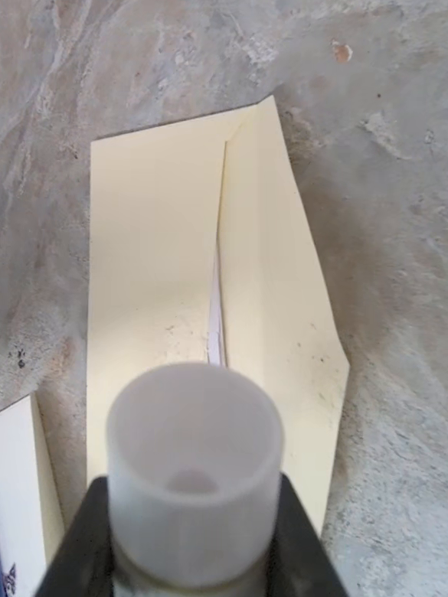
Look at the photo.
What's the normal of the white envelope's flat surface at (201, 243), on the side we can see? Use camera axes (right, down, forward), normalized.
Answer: (-0.49, 0.02, -0.87)
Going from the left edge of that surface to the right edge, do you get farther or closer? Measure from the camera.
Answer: Closer
